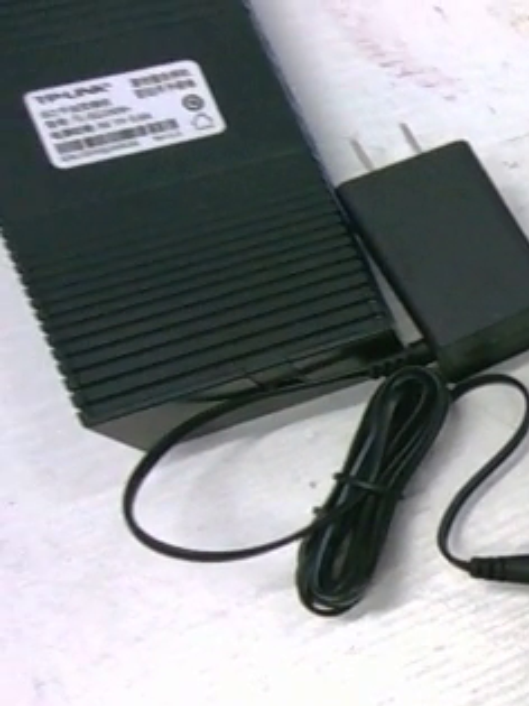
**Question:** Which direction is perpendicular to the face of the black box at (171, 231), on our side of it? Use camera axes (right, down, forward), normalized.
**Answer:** (-0.32, -0.35, -0.88)

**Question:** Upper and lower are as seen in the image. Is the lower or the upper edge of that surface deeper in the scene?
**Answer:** Upper

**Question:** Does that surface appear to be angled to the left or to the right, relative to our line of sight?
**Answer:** Left

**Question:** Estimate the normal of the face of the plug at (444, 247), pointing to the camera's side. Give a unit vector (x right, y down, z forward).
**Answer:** (-0.31, -0.34, -0.89)

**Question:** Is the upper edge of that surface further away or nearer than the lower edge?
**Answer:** Further away

